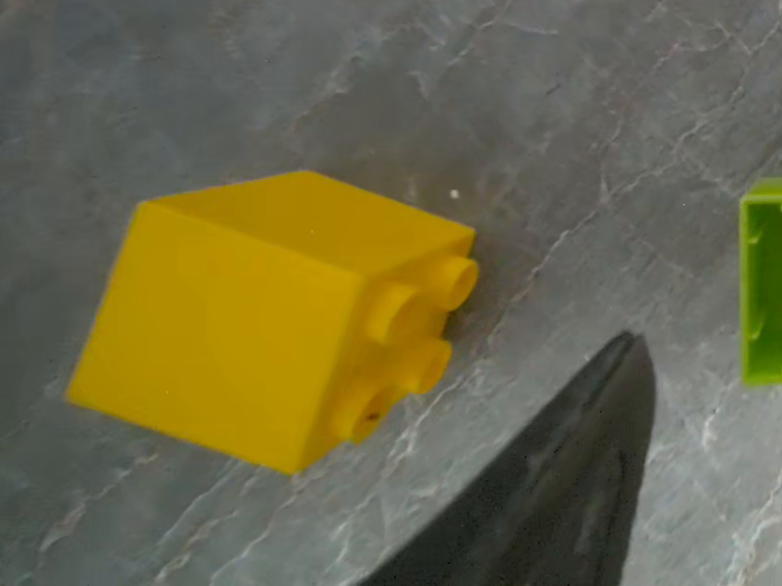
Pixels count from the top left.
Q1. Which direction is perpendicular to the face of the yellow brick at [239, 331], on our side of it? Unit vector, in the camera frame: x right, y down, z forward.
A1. [-0.55, 0.27, -0.79]

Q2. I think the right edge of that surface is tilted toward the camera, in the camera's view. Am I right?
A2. yes

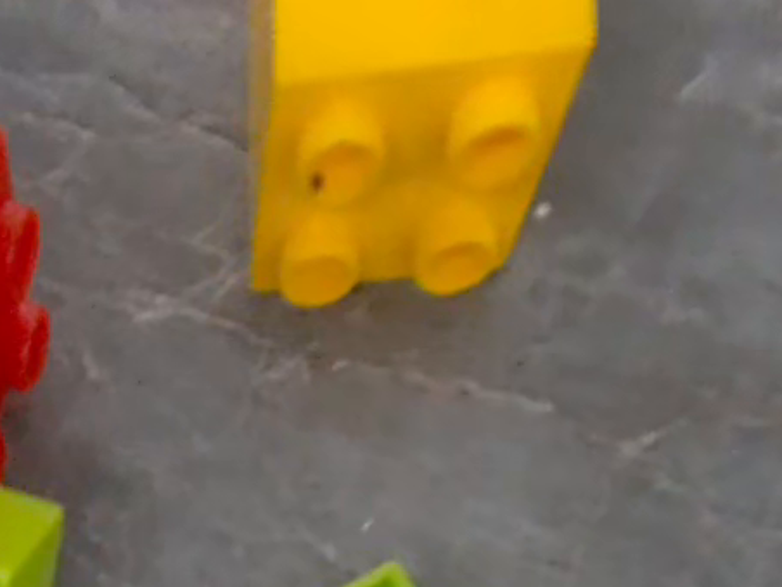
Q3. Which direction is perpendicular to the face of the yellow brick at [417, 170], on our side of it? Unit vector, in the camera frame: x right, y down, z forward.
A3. [0.09, 0.77, -0.63]

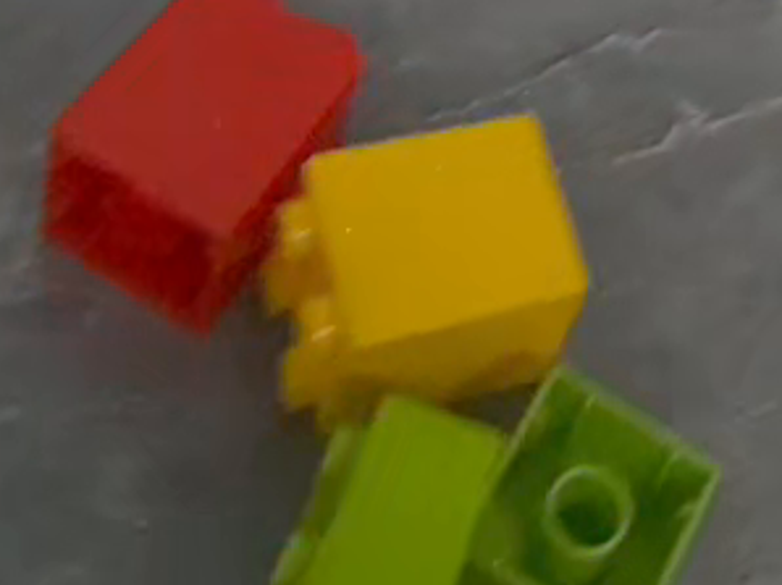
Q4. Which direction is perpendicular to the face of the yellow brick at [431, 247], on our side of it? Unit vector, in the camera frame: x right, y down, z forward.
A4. [0.17, -0.42, -0.89]

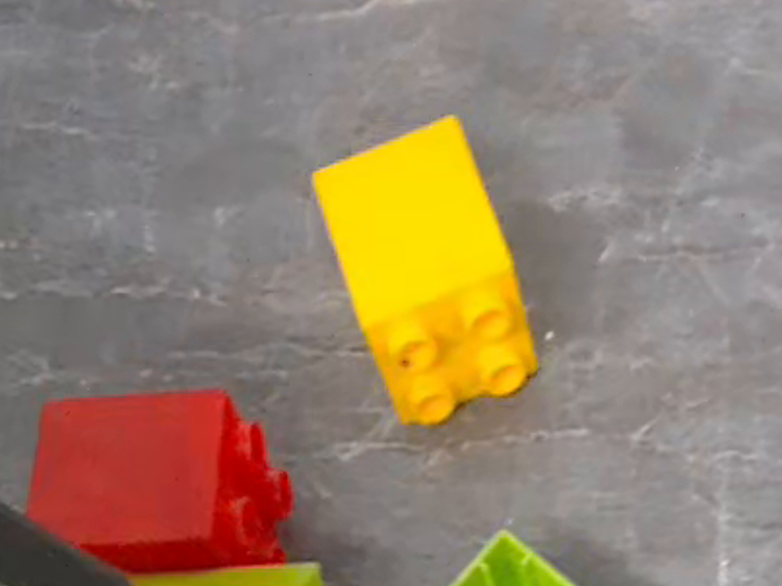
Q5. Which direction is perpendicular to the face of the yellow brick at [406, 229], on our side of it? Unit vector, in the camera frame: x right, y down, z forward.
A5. [-0.26, -0.62, -0.74]

